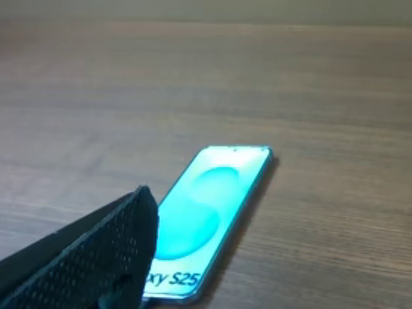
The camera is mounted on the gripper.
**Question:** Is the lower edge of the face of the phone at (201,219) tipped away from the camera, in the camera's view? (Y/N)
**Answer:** N

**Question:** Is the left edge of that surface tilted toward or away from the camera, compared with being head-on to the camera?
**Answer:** Away

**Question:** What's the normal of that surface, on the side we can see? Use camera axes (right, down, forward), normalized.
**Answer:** x=-0.29, y=-0.79, z=-0.54

